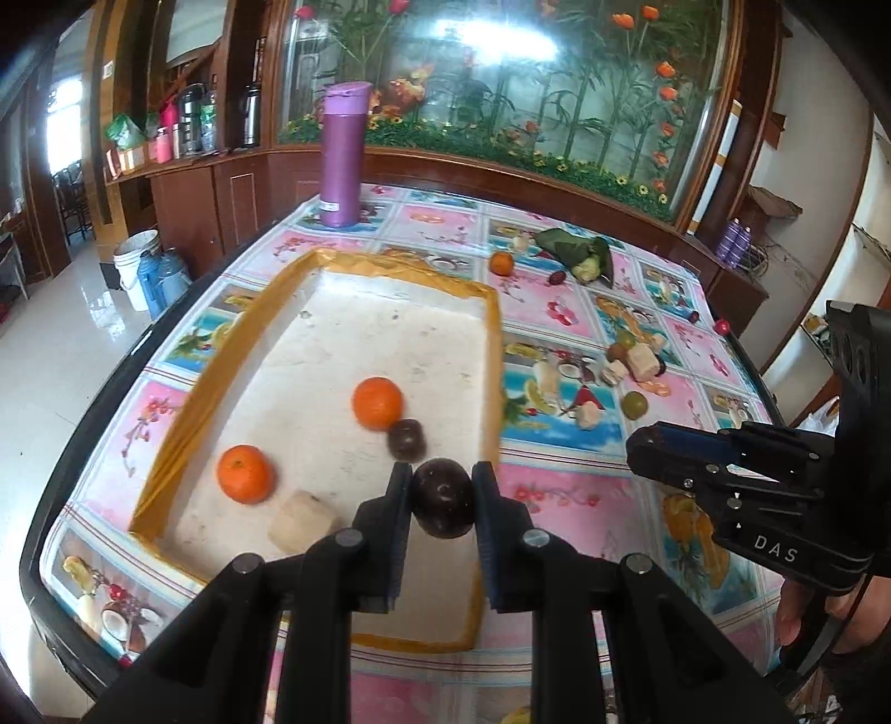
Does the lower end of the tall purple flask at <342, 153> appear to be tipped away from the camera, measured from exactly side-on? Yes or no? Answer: Yes
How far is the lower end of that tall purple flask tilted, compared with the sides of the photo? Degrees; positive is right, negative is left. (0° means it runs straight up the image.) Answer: -5
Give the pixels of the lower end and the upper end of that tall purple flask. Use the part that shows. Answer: <338, 227> and <350, 81>
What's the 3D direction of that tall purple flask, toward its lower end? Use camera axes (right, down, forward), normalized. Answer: (-0.18, 0.71, 0.68)
